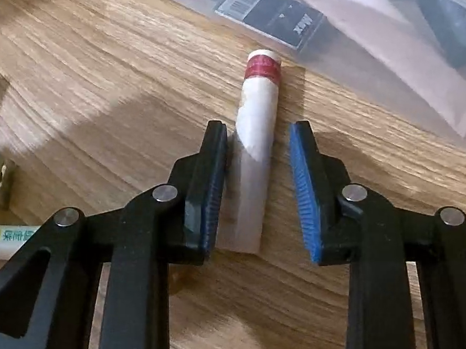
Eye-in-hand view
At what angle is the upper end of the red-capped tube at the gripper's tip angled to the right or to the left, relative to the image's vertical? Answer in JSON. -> {"direction": "right", "degrees": 8}
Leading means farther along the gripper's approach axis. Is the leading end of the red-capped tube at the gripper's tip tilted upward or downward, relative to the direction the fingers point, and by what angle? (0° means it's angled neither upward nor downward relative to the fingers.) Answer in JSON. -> {"direction": "up", "degrees": 40}
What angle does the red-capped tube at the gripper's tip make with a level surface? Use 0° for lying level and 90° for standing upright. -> 2 degrees.
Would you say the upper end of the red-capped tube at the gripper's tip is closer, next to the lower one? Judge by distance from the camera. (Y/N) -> N
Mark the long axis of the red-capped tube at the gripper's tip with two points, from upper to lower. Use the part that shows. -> <266, 49> and <238, 253>
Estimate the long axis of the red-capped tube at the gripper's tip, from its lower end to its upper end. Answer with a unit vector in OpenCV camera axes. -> x=0.15, y=-0.96, z=0.23
